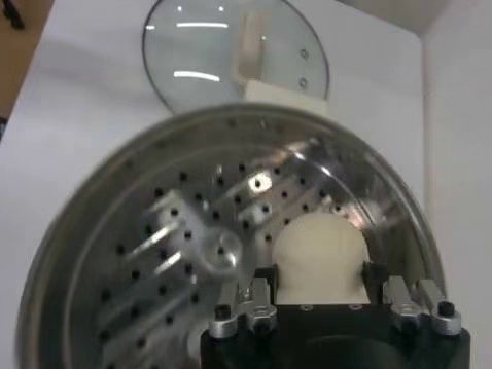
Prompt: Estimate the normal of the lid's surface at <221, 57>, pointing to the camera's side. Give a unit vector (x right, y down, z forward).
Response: x=0.17, y=-0.30, z=-0.94

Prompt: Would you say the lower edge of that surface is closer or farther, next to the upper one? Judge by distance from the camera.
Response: Closer.

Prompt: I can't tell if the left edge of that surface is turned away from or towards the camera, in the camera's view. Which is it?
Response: Towards.

